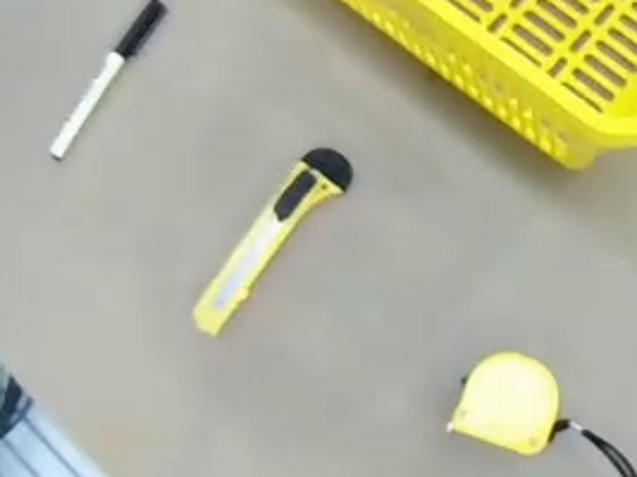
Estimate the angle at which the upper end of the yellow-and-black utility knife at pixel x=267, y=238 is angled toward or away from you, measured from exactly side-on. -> Toward me by 2°
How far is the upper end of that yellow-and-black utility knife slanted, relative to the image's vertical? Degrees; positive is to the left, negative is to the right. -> -37
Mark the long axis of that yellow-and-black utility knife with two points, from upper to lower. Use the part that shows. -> x=336, y=150 and x=200, y=328
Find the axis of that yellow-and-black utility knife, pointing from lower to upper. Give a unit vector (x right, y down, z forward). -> (0.62, -0.79, 0.01)
